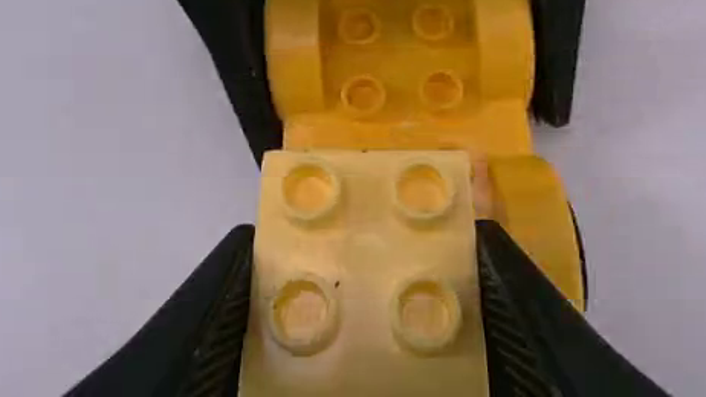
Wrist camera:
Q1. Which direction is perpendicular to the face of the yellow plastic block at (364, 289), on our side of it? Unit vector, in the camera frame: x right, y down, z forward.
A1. [-0.05, -0.27, -0.96]

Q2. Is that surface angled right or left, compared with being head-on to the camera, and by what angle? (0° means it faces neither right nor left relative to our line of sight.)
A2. 2° left

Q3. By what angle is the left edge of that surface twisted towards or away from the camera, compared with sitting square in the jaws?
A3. 1° away from the camera

